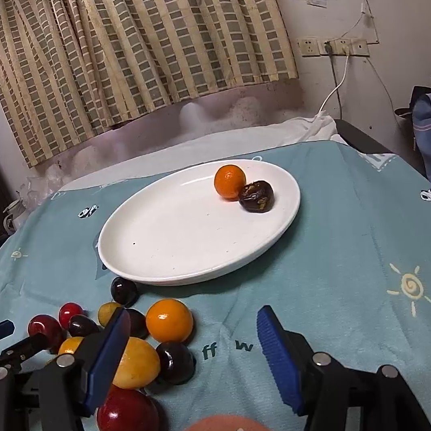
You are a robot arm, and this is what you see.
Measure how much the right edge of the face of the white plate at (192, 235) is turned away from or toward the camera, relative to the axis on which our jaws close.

Toward the camera by 17 deg

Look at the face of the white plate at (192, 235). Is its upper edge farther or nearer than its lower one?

Farther

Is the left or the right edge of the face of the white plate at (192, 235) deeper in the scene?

The left edge

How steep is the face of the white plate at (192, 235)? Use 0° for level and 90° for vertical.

1 deg

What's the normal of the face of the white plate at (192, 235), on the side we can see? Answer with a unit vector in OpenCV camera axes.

x=-0.24, y=-0.82, z=-0.51

